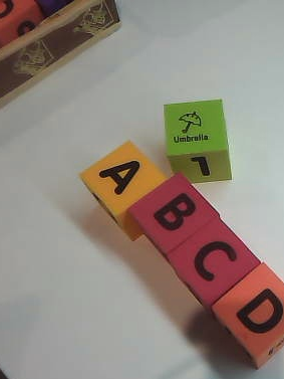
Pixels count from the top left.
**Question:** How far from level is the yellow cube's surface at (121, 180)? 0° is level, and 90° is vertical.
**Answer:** 0°

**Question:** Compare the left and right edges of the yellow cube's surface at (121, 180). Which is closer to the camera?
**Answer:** Right

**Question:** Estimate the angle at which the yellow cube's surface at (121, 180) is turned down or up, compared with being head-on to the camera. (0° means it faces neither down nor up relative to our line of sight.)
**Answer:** Up by 31°

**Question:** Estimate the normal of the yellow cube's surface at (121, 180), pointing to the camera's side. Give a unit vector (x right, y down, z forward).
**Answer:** [-0.24, -0.48, -0.84]

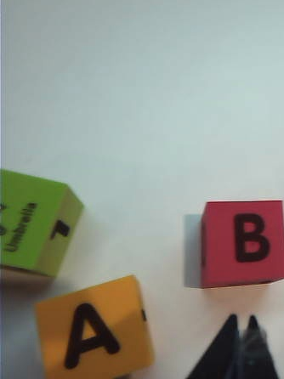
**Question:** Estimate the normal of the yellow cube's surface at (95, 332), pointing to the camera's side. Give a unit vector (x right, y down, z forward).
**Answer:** [-0.07, -0.30, -0.95]

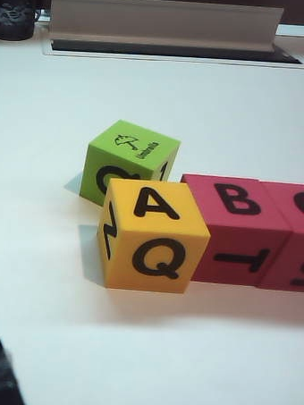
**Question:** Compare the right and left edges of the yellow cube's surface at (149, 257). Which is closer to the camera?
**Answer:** Left

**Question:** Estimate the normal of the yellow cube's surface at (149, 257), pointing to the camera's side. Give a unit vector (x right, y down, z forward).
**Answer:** [0.15, 0.62, -0.77]

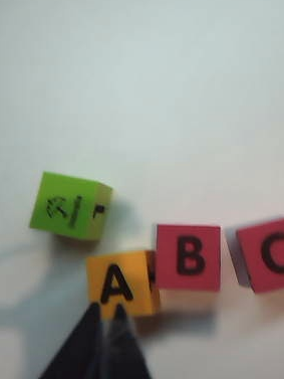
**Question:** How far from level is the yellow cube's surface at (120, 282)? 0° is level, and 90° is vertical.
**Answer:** 1°

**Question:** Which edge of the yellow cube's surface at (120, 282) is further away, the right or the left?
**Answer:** Left

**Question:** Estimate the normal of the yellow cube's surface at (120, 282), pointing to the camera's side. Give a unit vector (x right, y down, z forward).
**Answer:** [-0.21, -0.14, -0.97]

